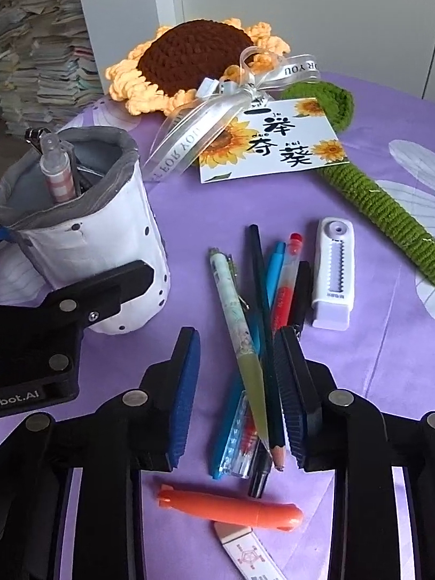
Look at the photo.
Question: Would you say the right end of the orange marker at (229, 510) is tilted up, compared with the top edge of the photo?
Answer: no

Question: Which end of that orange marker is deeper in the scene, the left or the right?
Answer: the left end

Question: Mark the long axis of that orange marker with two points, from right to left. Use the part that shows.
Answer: (303, 519) and (158, 493)

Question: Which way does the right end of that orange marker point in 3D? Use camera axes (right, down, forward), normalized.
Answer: [0.96, 0.07, -0.26]

